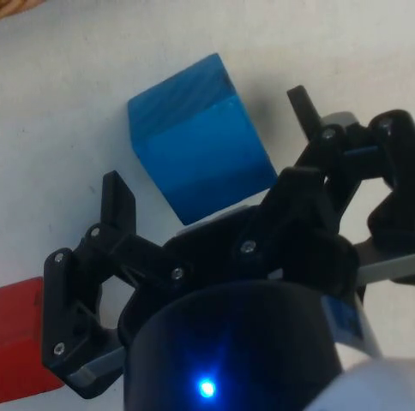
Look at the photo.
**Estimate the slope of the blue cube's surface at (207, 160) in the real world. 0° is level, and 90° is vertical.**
3°

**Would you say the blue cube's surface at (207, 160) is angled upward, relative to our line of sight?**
No

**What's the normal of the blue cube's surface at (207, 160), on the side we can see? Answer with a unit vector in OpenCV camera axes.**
x=0.09, y=0.58, z=-0.81

